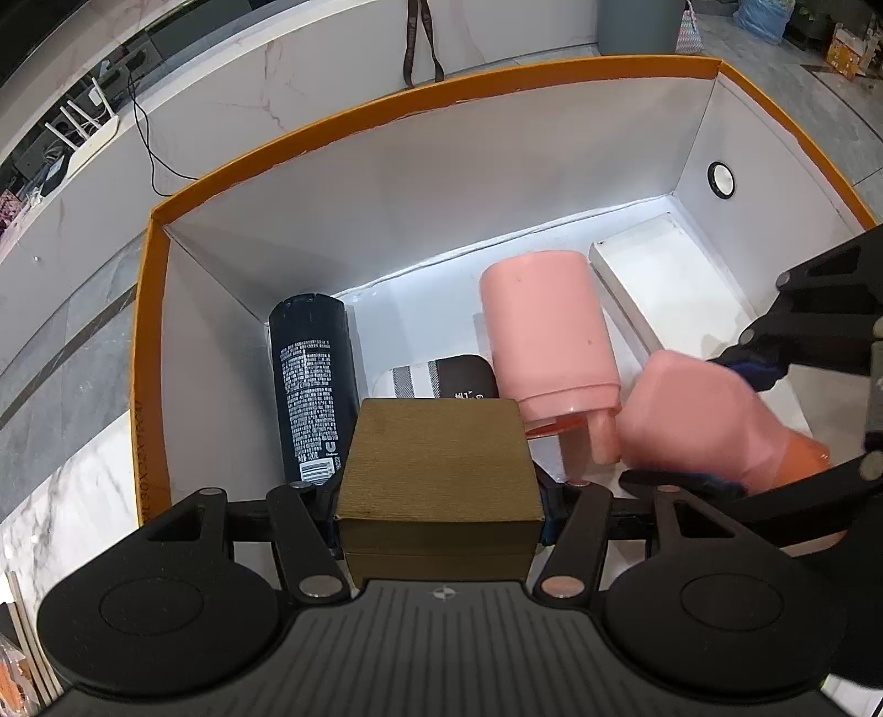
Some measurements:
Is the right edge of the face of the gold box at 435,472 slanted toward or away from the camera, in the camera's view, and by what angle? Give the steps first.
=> Normal (right, down, forward): [0.00, -0.84, -0.54]
Result: 1 degree toward the camera
